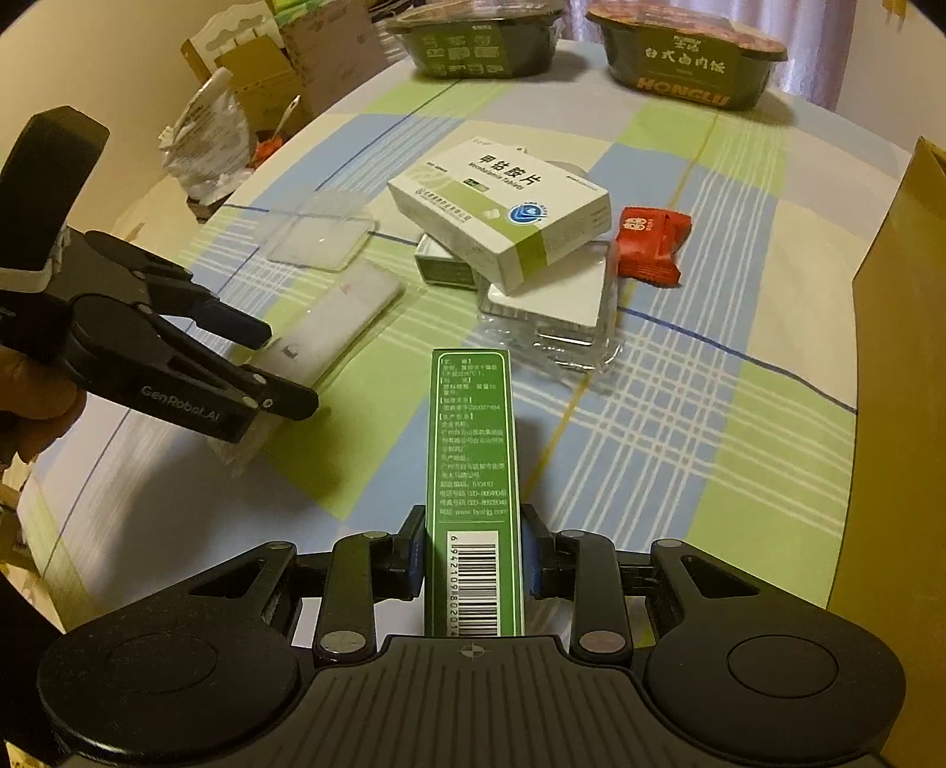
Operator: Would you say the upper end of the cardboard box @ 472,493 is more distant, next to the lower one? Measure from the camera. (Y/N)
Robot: Y
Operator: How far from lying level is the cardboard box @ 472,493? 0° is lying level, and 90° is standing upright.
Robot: 5 degrees
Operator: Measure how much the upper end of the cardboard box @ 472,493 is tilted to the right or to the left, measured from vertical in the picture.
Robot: 1 degree to the left
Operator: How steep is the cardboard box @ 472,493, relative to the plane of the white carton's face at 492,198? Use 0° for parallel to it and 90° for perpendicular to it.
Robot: 1 degree
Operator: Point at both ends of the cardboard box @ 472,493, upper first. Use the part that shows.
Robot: 469,349 and 474,636
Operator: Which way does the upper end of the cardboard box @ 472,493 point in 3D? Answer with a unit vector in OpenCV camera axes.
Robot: (-0.02, -0.83, 0.56)
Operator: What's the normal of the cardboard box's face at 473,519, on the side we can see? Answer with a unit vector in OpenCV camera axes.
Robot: (-0.04, -0.56, -0.83)
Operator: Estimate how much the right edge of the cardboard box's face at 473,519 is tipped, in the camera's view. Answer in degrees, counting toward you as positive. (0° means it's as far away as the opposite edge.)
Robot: 2
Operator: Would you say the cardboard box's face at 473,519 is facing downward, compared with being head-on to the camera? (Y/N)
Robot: N
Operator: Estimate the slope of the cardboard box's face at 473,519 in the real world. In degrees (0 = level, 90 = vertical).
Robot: 9 degrees
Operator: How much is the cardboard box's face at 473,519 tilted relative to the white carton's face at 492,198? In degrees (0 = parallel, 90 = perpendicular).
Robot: 11 degrees
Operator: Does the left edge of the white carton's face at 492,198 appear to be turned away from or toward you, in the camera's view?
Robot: away from me
